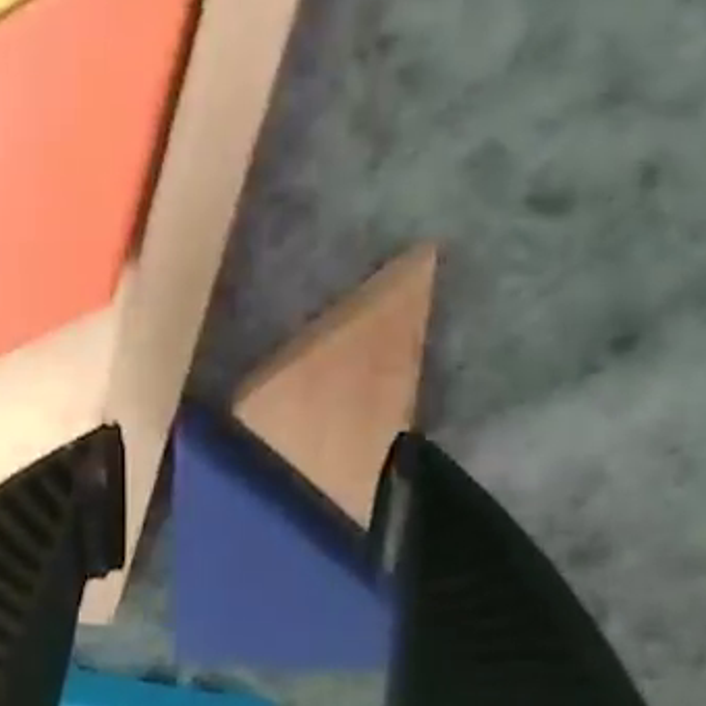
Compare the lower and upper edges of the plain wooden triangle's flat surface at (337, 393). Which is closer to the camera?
upper
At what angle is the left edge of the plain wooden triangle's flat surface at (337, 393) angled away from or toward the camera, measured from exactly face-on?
4° away
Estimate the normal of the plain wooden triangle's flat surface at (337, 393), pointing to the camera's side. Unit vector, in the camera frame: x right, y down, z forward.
[-0.03, 0.58, -0.81]
